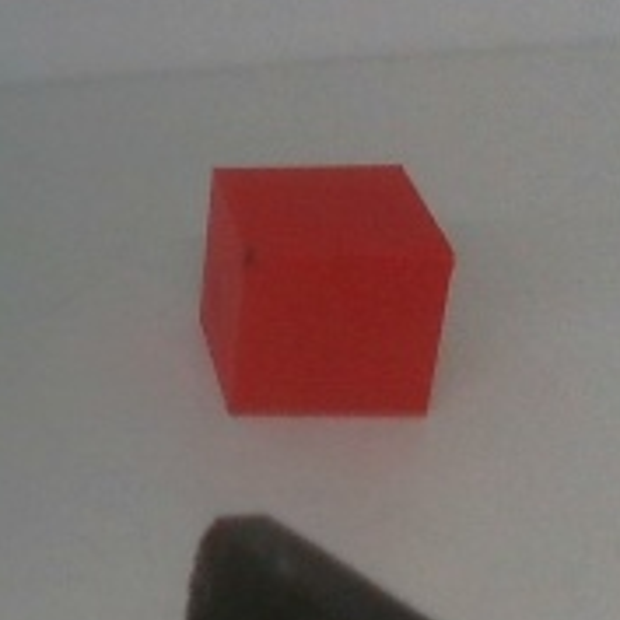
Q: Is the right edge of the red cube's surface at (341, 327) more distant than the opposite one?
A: Yep.
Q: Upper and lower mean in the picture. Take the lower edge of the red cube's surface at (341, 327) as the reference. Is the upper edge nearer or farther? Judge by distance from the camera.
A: Nearer.
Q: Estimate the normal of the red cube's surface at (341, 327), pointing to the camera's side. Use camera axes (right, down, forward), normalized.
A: [0.17, 0.56, -0.81]
